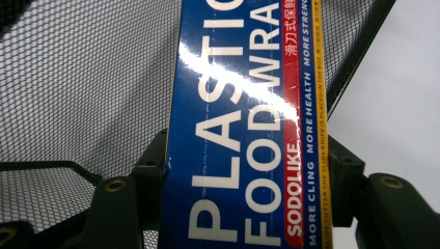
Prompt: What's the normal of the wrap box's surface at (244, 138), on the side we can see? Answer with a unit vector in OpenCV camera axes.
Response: [-0.14, -0.25, -0.96]

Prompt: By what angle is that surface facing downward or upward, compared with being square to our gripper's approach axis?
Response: Up by 32°

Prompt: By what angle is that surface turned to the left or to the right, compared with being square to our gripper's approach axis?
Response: Left by 10°

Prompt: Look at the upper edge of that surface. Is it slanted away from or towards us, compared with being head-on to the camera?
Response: Away

